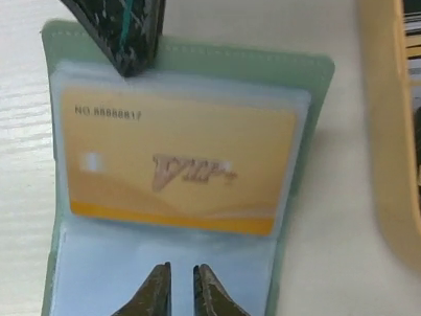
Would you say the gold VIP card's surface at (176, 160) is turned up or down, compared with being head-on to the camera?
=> Down.
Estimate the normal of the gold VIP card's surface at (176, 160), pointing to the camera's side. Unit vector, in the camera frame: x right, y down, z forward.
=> (-0.05, 0.36, -0.93)
